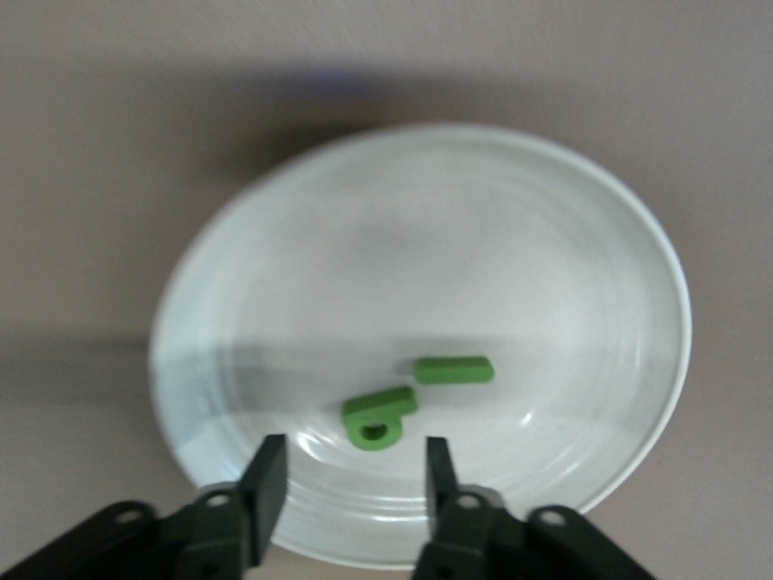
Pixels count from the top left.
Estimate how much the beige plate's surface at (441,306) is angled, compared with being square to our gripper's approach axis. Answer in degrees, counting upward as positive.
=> -19
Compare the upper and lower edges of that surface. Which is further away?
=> Lower.
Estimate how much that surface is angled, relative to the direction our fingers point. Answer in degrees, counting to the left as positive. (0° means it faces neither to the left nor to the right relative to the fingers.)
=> -3
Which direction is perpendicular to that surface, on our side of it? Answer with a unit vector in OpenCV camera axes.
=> (0.06, 0.43, -0.90)
